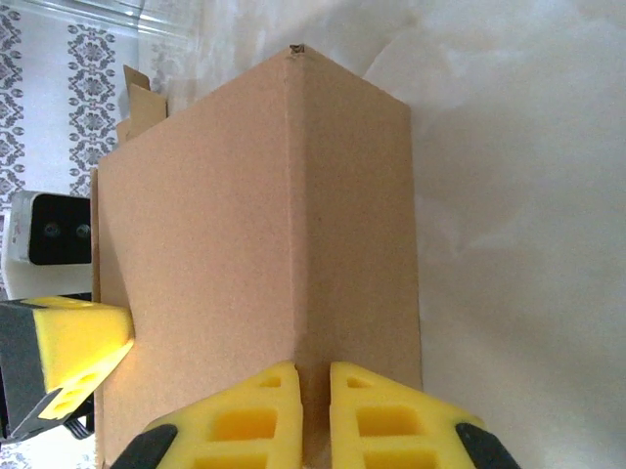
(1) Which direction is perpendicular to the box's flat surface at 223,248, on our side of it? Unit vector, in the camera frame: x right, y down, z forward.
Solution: x=-0.70, y=0.01, z=-0.72
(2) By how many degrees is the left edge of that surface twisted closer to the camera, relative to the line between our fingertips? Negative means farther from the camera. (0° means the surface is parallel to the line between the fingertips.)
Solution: -44
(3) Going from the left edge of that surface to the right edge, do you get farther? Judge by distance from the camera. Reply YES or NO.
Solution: NO
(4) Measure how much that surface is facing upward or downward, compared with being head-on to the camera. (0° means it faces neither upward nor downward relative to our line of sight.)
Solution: down by 3°
